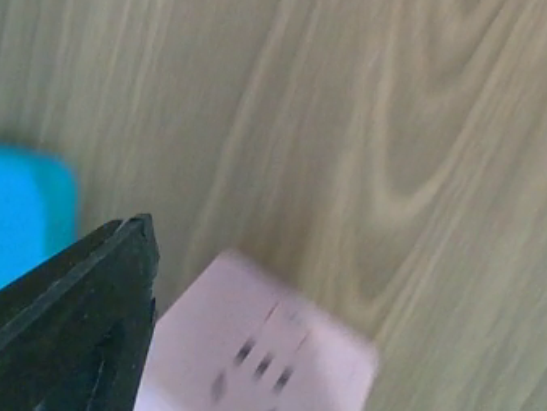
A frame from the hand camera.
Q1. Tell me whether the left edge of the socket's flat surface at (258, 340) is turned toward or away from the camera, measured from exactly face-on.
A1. toward the camera

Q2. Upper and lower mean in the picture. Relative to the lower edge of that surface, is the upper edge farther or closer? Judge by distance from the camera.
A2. farther

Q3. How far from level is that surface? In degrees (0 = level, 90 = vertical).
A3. 89°

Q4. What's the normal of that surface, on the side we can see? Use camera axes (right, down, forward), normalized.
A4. x=0.46, y=-0.74, z=-0.49

